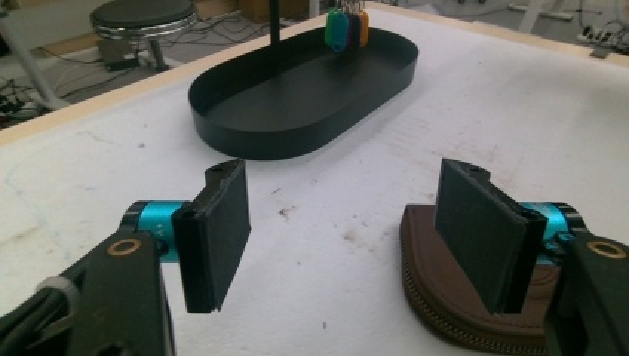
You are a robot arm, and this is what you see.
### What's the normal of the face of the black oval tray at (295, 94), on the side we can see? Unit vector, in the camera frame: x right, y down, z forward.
x=0.02, y=-0.73, z=-0.68

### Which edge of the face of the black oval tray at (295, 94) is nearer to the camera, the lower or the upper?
Lower

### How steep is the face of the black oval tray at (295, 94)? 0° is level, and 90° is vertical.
1°

